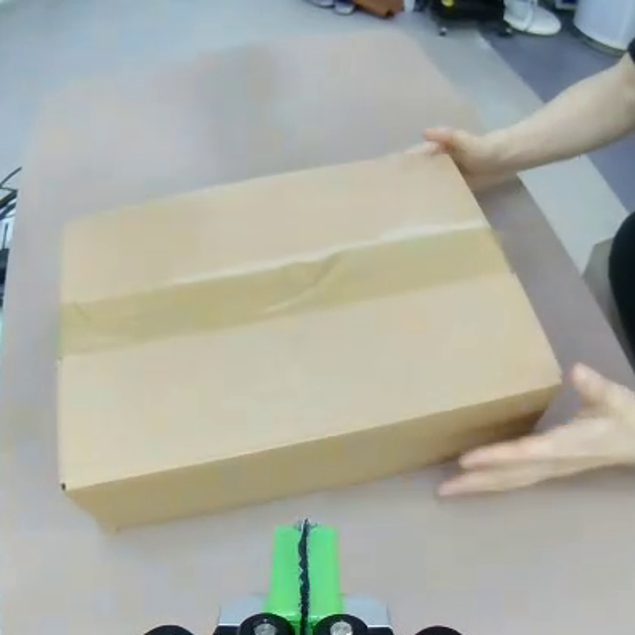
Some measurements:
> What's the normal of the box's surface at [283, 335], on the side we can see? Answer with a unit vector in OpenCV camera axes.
(-0.01, -0.59, -0.80)
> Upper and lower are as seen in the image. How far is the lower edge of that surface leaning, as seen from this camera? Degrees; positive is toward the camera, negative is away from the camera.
35
